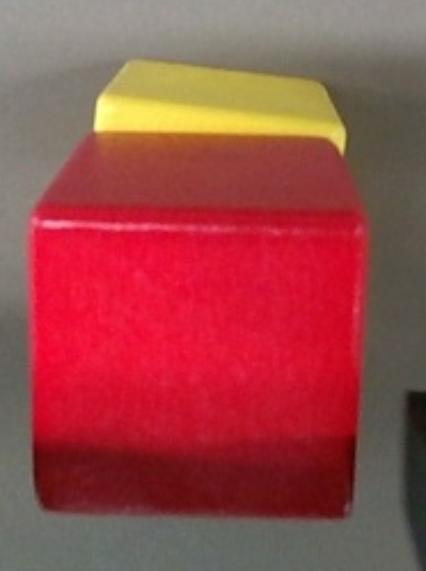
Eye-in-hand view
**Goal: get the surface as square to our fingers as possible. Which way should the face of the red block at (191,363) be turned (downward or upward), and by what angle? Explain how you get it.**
Normal (right, down, forward): x=-0.03, y=0.37, z=-0.93
Fingers: x=0.03, y=-0.30, z=0.95
Result: turn it up by 4 deg

